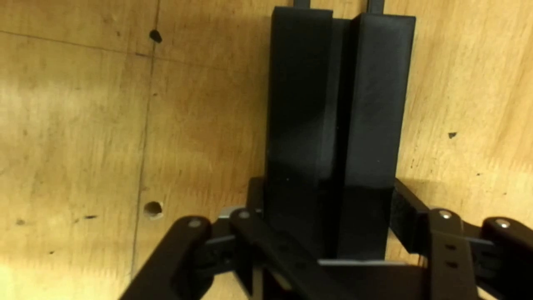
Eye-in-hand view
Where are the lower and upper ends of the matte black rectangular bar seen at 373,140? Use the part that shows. 360,261 and 386,12
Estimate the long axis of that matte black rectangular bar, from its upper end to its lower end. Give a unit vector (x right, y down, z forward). x=-0.02, y=0.98, z=0.21
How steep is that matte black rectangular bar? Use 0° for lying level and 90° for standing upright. 3°
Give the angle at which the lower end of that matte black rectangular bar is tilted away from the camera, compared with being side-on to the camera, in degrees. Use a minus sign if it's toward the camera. 11
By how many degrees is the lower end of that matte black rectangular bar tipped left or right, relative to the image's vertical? left by 6°
